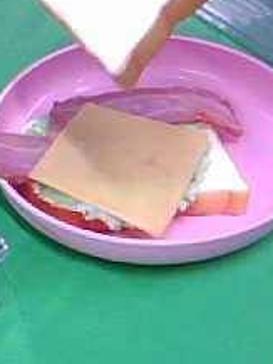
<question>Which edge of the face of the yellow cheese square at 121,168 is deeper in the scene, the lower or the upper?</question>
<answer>the upper edge</answer>
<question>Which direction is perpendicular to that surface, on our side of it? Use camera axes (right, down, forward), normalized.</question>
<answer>[0.13, -0.59, -0.80]</answer>
